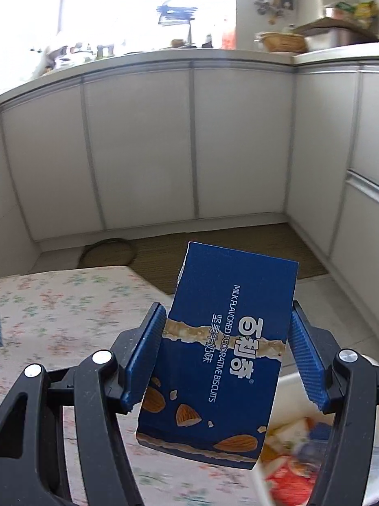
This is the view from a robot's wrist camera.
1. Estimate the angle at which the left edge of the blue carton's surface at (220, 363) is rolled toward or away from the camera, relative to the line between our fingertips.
0°.
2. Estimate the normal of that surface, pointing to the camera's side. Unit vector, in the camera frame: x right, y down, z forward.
[-0.11, -0.52, -0.85]
